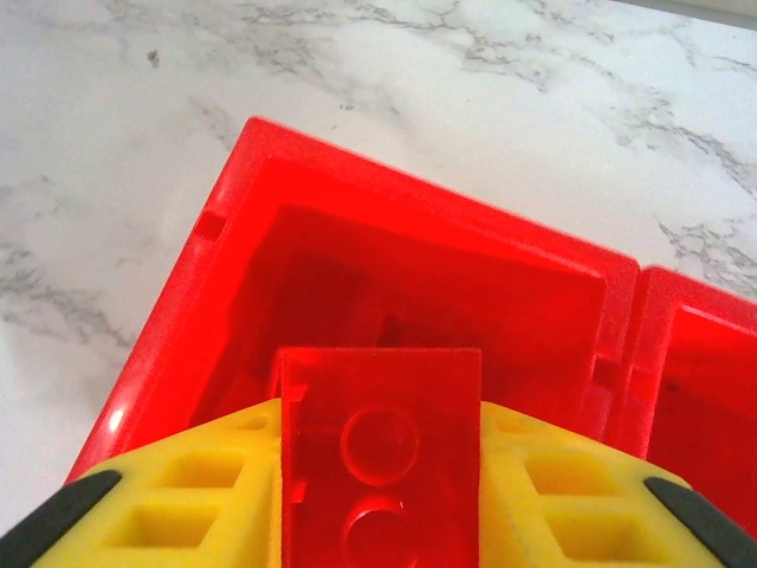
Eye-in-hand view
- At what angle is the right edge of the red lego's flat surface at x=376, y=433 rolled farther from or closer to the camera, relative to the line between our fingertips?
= 0 deg.
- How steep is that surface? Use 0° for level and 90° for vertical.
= 14 deg.
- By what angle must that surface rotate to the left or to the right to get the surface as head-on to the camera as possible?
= Turn it right by 1 deg.
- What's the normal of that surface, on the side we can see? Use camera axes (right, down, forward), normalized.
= [-0.01, 0.00, -1.00]
